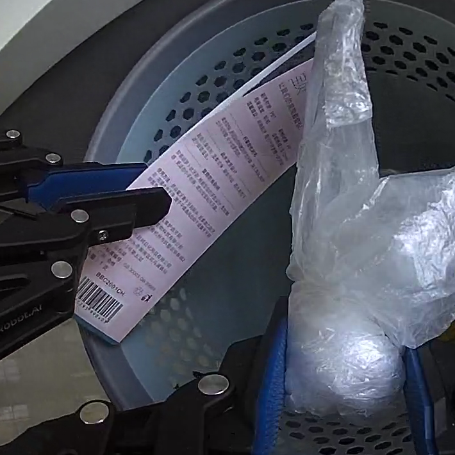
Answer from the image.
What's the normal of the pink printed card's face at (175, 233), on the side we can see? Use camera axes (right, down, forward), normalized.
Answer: (0.44, 0.43, -0.79)
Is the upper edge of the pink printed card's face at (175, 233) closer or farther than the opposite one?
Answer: closer
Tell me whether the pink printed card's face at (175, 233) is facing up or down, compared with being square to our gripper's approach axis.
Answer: down
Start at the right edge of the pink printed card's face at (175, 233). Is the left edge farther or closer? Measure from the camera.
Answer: closer
